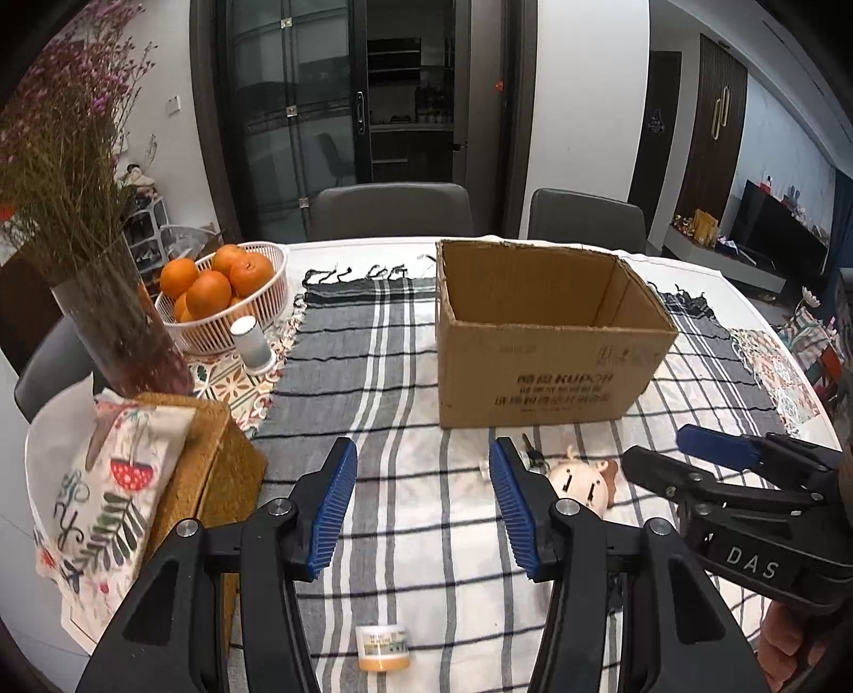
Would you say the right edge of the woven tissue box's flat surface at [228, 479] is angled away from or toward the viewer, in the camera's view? away from the viewer
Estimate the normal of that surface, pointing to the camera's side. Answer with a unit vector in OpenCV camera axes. (1.00, -0.01, 0.00)
